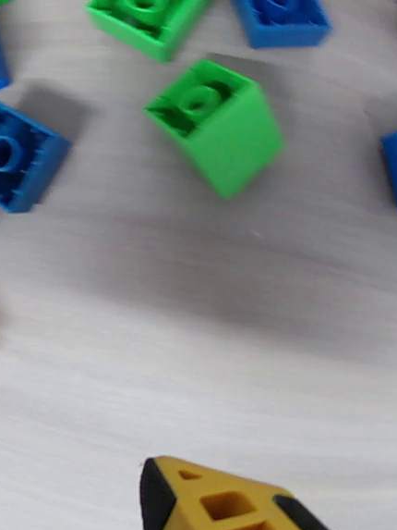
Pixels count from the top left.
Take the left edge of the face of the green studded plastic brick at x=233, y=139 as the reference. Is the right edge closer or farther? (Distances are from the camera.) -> Farther
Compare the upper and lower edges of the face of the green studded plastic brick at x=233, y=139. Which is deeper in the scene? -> Lower
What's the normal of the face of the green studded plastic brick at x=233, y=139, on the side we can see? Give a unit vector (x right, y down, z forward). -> (0.44, 0.63, -0.64)
